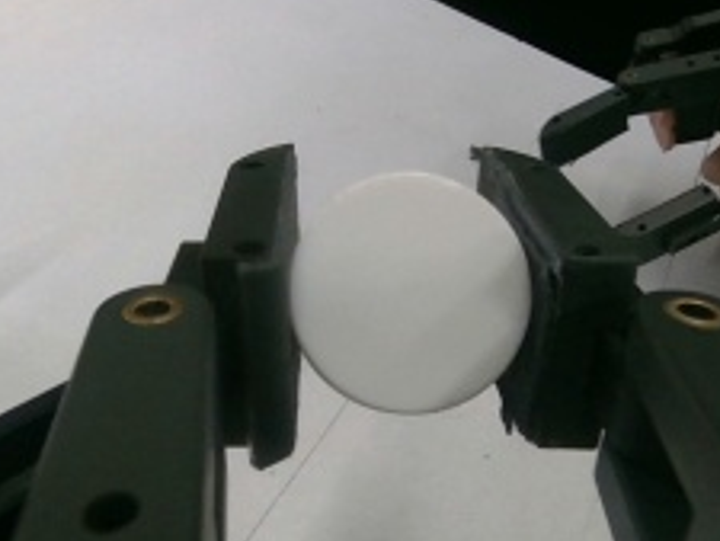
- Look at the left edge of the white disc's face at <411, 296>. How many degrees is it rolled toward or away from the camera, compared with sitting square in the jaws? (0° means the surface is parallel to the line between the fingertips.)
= 0°
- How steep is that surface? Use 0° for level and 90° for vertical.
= 40°
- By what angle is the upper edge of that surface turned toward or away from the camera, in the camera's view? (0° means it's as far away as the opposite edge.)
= away from the camera by 4°
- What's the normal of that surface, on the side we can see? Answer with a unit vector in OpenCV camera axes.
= (0.02, -0.10, -0.99)
